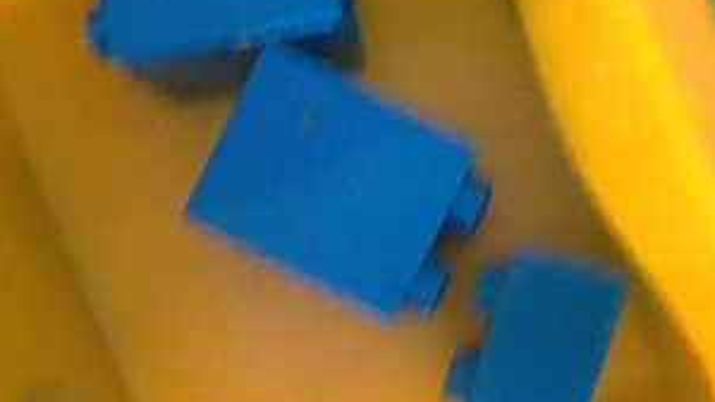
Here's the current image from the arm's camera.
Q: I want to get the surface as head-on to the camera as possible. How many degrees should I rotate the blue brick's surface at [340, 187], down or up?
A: turn it 7 deg down
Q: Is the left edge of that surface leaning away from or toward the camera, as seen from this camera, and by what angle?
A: 9 deg away
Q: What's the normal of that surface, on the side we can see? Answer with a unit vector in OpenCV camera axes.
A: [-0.14, -0.10, -0.98]
